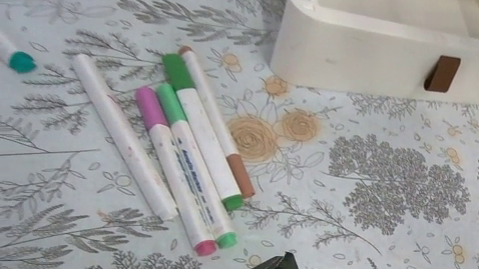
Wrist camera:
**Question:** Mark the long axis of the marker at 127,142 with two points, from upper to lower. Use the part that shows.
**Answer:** 77,54 and 170,219

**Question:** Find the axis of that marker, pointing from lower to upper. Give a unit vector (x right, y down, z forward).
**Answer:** (-0.43, -0.80, 0.42)

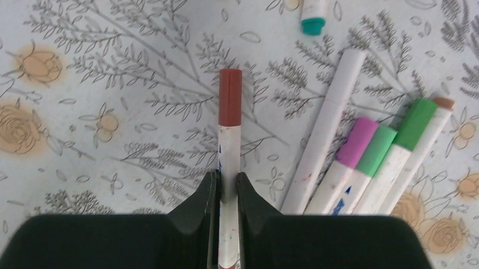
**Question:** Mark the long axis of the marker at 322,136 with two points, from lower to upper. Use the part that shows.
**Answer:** 290,216 and 355,49

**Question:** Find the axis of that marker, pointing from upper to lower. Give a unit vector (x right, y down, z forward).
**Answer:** (-0.32, 0.94, 0.09)

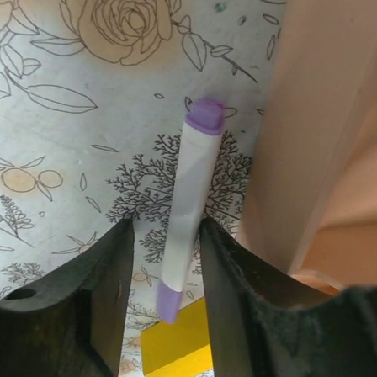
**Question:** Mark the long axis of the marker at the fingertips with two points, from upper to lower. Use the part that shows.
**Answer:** 208,99 and 164,322

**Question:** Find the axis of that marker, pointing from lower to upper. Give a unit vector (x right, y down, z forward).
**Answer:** (0.14, -0.74, -0.65)

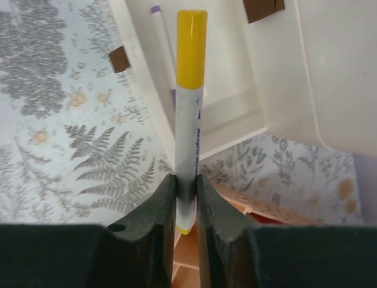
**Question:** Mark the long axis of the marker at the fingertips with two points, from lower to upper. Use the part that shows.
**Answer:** 184,234 and 191,10

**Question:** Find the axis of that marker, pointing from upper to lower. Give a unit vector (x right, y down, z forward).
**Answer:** (-0.03, 0.87, 0.49)

